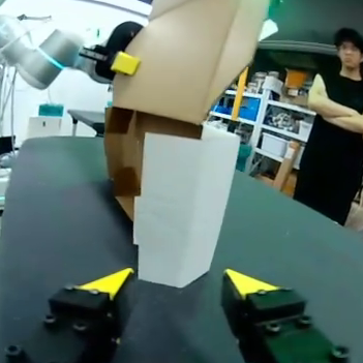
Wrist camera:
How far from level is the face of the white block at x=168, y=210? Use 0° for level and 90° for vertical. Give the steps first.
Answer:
Normal (right, down, forward): [-0.12, 0.33, -0.94]
Up: [0.22, -0.93, -0.30]
Result: 87°.
